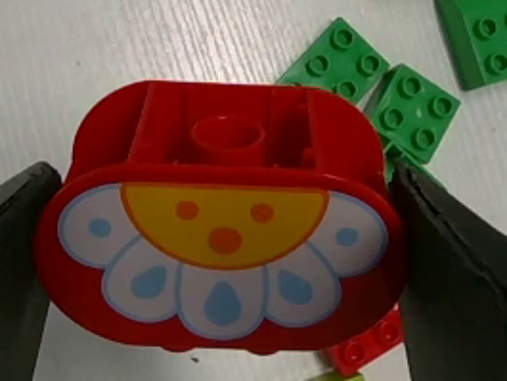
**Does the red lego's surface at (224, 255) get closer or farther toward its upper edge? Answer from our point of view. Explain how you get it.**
Normal (right, down, forward): (0.01, 0.45, -0.89)
Result: closer

